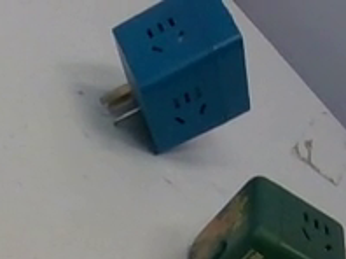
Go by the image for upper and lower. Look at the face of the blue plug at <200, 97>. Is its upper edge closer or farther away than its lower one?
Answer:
closer
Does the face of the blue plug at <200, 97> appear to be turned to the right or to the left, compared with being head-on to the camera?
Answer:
right
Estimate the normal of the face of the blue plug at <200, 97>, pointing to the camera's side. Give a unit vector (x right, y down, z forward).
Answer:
(0.29, 0.60, -0.75)
